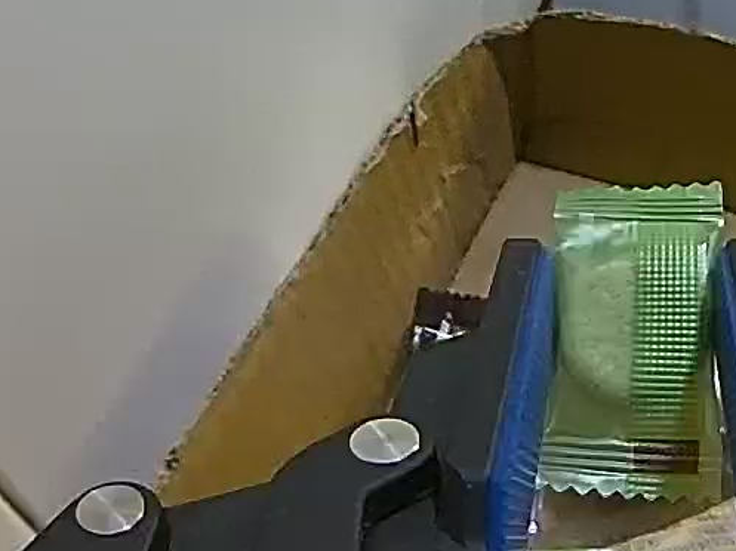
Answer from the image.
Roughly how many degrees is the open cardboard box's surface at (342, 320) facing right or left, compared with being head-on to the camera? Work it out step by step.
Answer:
Normal (right, down, forward): x=0.86, y=0.12, z=-0.50
Result: 58 deg right
